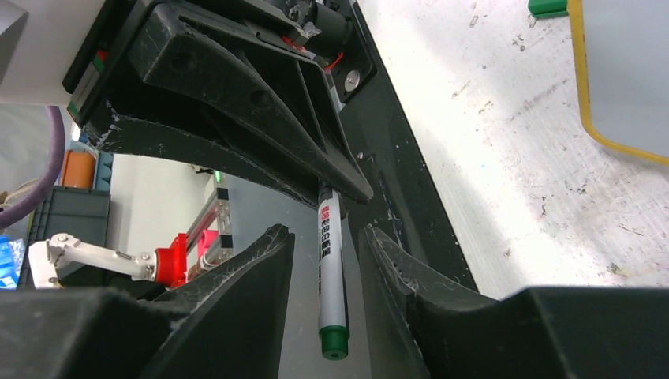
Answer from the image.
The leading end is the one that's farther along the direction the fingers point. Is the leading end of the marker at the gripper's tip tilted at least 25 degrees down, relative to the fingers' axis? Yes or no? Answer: No
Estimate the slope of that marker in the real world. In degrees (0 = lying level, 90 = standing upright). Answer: 24 degrees
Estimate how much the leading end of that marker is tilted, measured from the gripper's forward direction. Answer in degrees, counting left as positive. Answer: 2
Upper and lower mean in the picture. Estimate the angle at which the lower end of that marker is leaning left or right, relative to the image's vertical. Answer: Right by 2 degrees
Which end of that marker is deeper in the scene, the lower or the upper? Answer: Upper
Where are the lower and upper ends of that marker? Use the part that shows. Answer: (334, 359) and (327, 184)
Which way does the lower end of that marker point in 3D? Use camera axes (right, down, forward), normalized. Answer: x=0.04, y=0.55, z=-0.83
